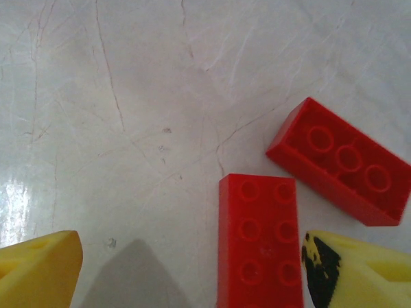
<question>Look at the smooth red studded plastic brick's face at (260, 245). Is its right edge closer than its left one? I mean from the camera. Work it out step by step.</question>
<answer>Normal (right, down, forward): [0.15, -0.27, -0.95]
Result: nope</answer>
